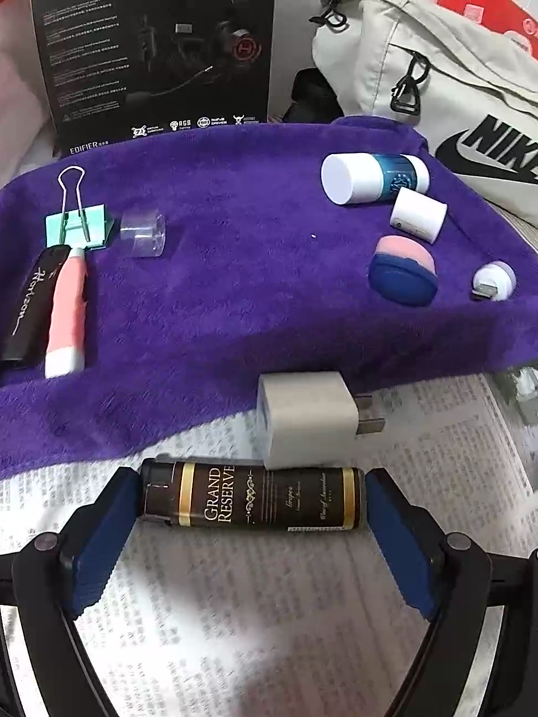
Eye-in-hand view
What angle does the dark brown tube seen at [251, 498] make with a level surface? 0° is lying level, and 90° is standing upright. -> 1 degree
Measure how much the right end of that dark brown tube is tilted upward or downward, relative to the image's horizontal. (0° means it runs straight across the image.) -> 2 degrees downward
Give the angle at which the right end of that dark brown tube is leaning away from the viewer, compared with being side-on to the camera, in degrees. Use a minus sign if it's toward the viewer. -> 0
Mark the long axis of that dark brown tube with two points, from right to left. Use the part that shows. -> [364, 499] and [139, 489]
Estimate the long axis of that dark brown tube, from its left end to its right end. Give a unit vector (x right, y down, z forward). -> x=1.00, y=0.04, z=0.03
